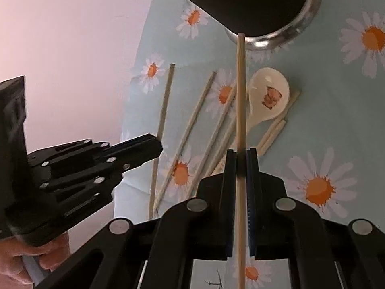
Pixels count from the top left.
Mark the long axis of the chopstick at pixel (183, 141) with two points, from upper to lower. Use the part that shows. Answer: (214, 71) and (154, 212)
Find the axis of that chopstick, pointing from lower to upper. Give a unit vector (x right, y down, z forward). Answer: [0.39, -0.88, -0.26]
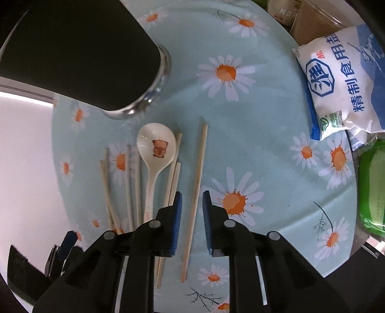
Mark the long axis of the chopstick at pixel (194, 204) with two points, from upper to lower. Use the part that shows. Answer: (205, 124) and (182, 282)
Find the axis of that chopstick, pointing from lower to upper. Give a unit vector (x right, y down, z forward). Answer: [0.13, -0.99, -0.01]
